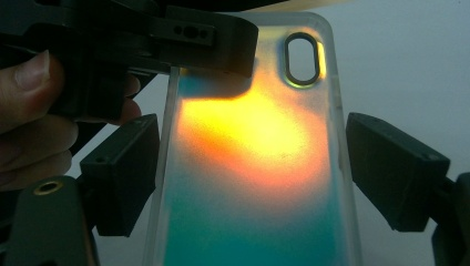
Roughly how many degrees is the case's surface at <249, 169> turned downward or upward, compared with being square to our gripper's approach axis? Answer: up by 40°
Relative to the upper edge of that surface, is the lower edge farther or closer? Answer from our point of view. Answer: closer
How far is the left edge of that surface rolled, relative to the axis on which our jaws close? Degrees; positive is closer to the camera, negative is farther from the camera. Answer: -3
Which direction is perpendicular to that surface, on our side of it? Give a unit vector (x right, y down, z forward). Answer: (-0.05, -0.37, -0.93)
